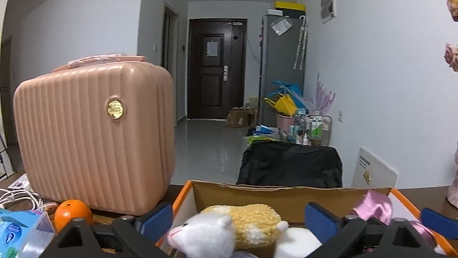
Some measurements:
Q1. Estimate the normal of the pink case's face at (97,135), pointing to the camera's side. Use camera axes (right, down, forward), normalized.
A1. x=-0.02, y=0.24, z=-0.97

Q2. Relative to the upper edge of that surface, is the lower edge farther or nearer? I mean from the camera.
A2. Farther

